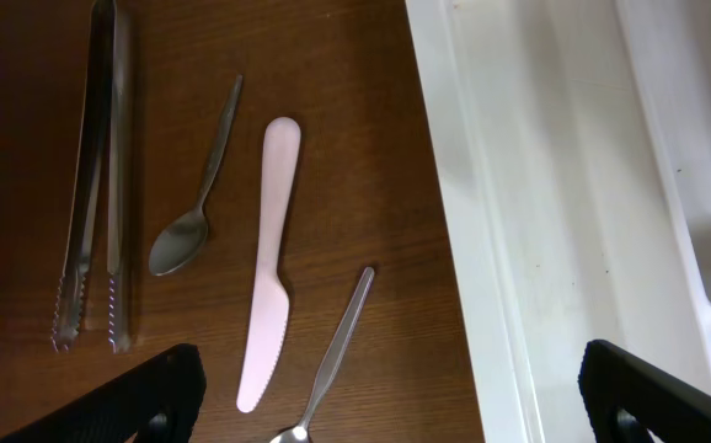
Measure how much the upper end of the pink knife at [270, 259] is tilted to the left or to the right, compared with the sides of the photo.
4° to the right
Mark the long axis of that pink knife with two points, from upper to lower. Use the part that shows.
[281, 117] and [258, 411]
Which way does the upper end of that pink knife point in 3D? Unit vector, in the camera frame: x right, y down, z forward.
x=0.06, y=-0.99, z=0.09
